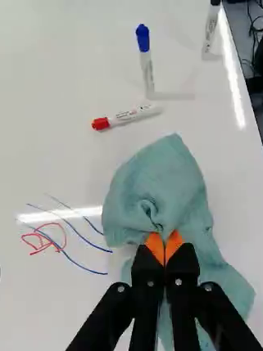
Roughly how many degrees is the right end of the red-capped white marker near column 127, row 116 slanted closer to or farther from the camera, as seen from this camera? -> 1° closer to the camera.
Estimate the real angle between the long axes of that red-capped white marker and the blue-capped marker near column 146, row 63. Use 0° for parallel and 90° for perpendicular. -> 90°.
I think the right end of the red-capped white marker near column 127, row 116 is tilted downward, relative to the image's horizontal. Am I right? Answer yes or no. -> No.
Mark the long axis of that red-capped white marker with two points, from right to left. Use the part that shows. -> column 161, row 106 and column 92, row 127
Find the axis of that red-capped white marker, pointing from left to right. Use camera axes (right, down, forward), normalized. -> (0.95, -0.31, -0.08)
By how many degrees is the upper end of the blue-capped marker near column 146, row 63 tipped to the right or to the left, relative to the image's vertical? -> 7° to the left.
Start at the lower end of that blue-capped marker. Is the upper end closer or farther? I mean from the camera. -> Closer.
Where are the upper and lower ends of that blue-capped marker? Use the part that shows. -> column 141, row 24 and column 150, row 97
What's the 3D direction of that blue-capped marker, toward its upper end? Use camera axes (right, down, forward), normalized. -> (-0.18, -0.32, -0.93)
